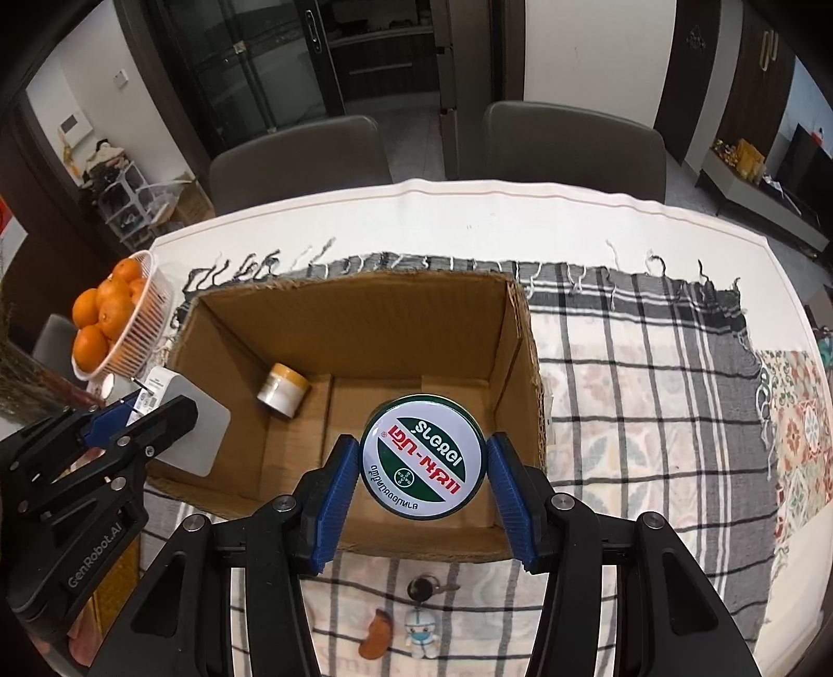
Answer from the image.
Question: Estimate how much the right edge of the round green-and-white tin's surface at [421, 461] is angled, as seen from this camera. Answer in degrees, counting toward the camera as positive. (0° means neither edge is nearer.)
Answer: 4

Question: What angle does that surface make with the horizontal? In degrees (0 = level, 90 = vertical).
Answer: 18°.

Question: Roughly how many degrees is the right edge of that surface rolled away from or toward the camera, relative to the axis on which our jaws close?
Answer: Toward the camera by 4°.

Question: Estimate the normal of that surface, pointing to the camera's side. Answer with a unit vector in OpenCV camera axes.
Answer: [-0.08, -0.20, -0.98]

